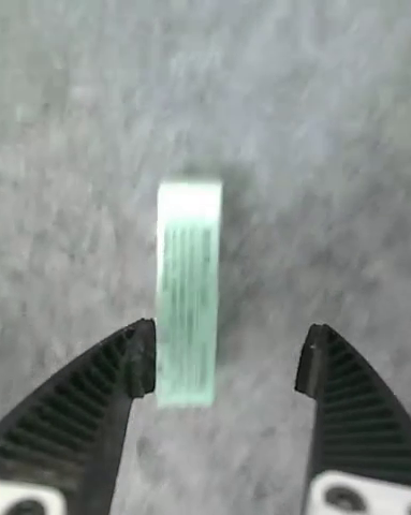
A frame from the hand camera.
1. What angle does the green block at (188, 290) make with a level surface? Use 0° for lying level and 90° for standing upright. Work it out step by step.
Ends: upper (192, 178); lower (183, 407)
Axis, lower to upper (right, down, forward): [0.05, -0.98, -0.21]
Up: [0.06, 0.23, -0.97]
Result: 1 degree.
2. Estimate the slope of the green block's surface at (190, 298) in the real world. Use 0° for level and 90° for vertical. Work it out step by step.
Normal (right, down, forward): [0.11, 0.21, -0.97]
Up: [0.06, 0.23, -0.97]
Result: 3 degrees.
